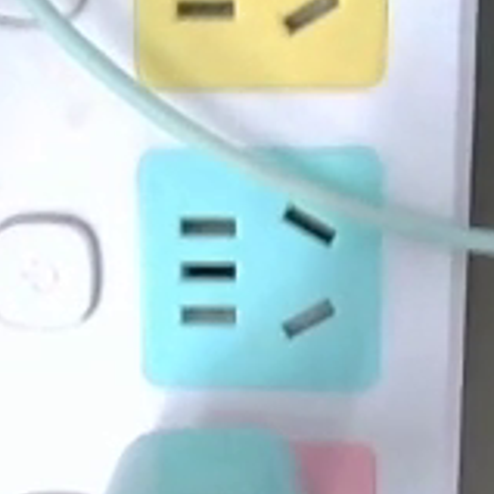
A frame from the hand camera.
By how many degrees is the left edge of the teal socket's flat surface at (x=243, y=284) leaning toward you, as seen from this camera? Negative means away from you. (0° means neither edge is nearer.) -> -8
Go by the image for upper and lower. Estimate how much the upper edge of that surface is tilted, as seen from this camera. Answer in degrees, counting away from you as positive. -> -5
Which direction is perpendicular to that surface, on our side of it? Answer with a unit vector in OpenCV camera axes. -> [-0.13, 0.06, -0.99]
